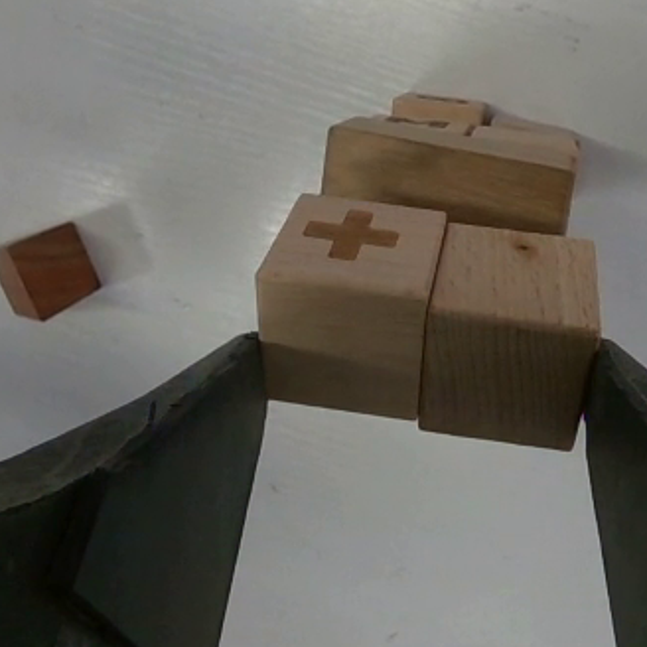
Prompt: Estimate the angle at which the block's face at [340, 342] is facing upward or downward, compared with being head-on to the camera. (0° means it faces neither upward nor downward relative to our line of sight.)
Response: 37 degrees down

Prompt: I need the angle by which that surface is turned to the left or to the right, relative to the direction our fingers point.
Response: 6 degrees left

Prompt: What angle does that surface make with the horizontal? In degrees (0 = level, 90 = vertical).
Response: 14 degrees

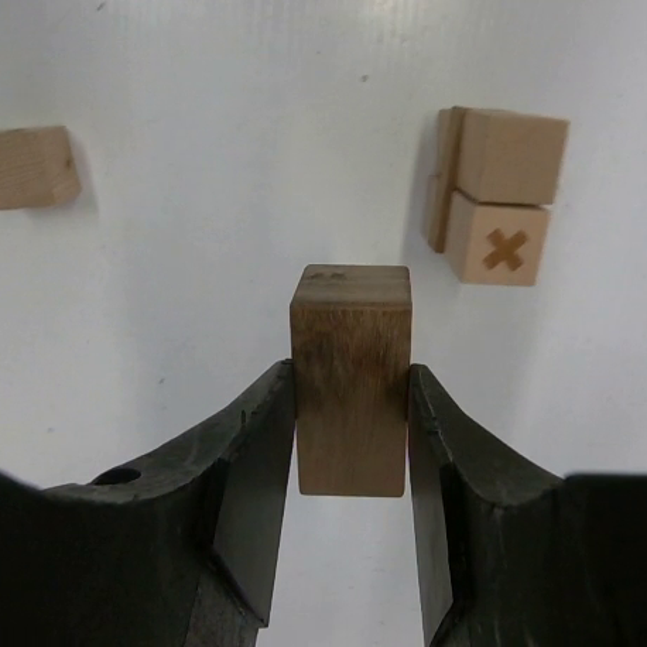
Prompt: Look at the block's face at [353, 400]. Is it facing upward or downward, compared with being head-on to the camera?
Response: down

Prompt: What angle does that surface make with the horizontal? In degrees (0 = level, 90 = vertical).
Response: 5 degrees

